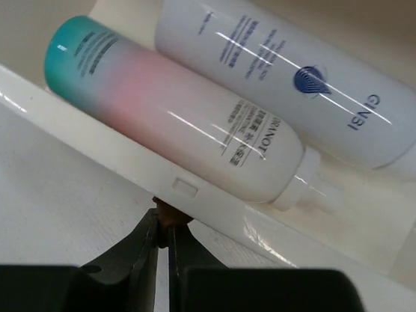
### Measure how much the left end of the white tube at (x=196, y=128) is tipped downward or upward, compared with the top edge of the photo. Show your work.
Ends: left (x=51, y=42); right (x=335, y=211)
Result: Upward by 31°.

